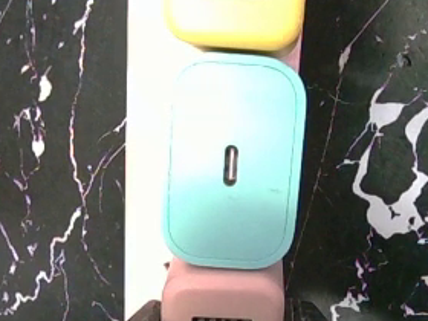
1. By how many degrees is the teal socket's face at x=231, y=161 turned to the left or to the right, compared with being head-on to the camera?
0°
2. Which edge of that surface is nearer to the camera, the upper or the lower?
Upper
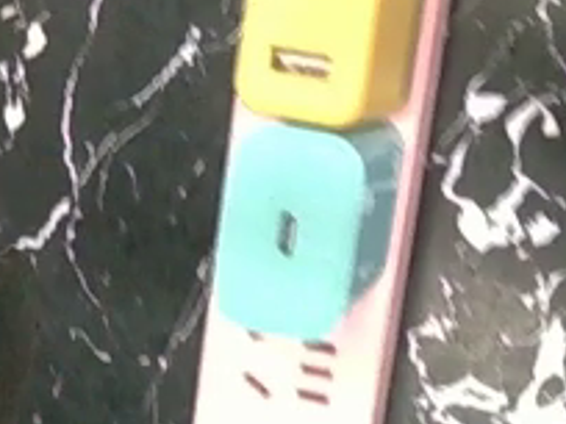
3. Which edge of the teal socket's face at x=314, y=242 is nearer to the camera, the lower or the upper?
Upper
